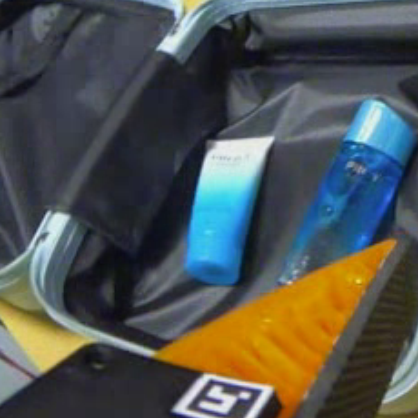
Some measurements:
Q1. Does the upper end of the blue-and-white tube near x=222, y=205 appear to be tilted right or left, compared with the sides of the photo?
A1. Right.

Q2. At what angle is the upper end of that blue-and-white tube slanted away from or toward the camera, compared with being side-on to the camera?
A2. 37° away from the camera.

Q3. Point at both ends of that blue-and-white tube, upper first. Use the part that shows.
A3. x=243, y=128 and x=206, y=283

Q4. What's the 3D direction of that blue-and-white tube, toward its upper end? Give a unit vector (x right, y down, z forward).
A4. (0.22, -0.78, 0.58)

